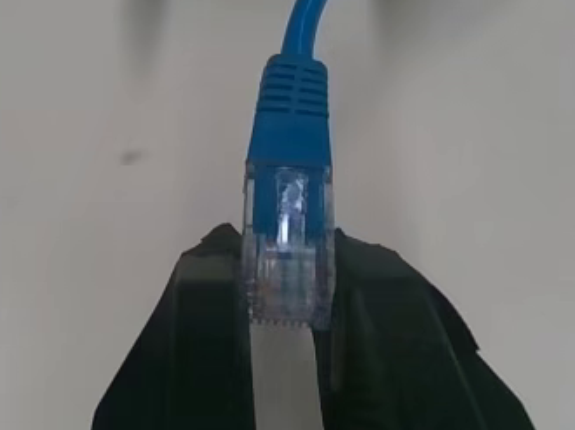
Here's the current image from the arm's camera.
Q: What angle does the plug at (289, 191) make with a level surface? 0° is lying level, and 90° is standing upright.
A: 1°
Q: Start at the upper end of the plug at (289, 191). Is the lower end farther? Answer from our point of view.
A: no
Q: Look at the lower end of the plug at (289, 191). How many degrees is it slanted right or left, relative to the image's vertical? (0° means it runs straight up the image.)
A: left by 3°
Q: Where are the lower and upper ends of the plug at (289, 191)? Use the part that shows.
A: (283, 326) and (296, 55)
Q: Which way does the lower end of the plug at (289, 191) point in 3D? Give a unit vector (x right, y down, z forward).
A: (-0.04, 0.87, -0.50)
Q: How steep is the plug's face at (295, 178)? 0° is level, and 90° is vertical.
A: 15°
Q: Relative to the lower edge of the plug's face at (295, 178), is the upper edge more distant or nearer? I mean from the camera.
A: more distant
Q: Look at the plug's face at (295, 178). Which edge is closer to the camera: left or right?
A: left
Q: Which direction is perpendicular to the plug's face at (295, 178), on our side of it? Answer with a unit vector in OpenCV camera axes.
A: (0.13, -0.49, -0.86)
